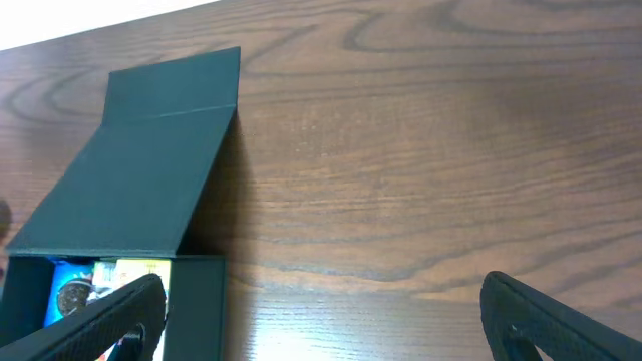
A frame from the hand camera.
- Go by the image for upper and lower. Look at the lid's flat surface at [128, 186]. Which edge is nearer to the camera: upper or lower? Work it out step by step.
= Normal (right, down, forward): [-0.25, -0.60, -0.76]
Result: Lower
